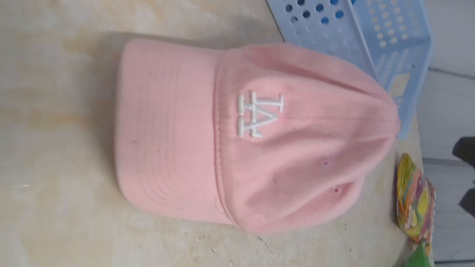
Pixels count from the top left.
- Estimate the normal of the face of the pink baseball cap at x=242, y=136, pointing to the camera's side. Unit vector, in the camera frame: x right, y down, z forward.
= x=0.42, y=0.09, z=-0.91
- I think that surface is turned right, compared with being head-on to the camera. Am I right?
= Yep.
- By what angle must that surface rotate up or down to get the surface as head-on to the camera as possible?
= Turn it 6° up.
